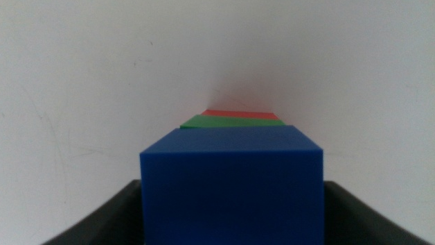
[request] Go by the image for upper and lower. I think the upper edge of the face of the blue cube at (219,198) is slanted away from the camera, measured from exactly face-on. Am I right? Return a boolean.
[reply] False
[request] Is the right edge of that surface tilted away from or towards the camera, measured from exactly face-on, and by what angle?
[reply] Away from the camera by 1 deg.
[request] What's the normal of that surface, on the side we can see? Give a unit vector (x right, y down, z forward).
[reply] (0.02, 0.08, -1.00)
